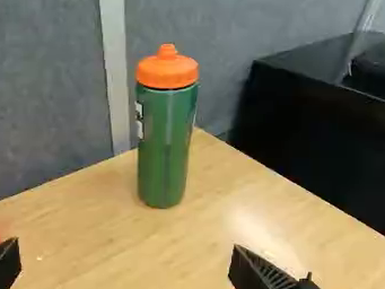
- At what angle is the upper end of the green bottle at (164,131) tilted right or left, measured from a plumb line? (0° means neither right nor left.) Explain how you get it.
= Ends: upper (172,44); lower (158,207)
Axis, lower to upper (right, down, forward): [0.12, -0.85, -0.51]
Up: [0.10, -0.84, -0.53]
Result: 2° right
